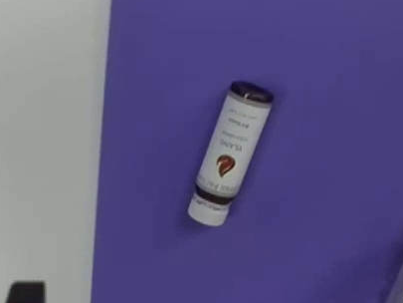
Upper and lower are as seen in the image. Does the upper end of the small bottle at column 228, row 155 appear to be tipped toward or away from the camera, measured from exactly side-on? Toward
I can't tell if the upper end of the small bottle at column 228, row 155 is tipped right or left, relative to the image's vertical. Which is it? Right
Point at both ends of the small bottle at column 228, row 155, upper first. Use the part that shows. column 254, row 84 and column 204, row 224
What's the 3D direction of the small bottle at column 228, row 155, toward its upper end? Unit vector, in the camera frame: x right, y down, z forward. (0.29, -0.90, -0.33)
